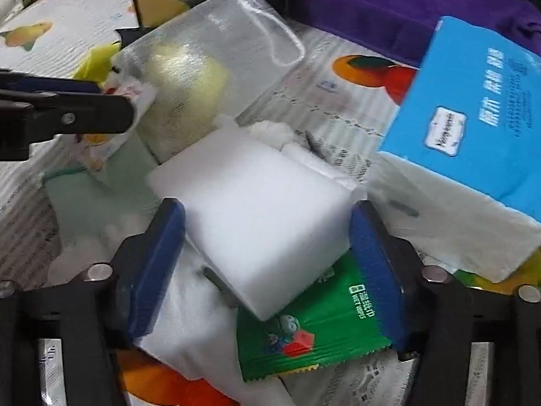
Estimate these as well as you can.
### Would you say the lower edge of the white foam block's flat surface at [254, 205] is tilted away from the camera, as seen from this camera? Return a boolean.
false

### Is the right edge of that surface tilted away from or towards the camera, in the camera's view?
towards the camera

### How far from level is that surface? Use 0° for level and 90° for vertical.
10 degrees

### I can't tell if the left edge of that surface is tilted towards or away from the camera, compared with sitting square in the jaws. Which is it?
away from the camera

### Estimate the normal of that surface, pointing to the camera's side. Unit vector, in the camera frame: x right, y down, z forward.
[-0.16, -0.56, -0.81]

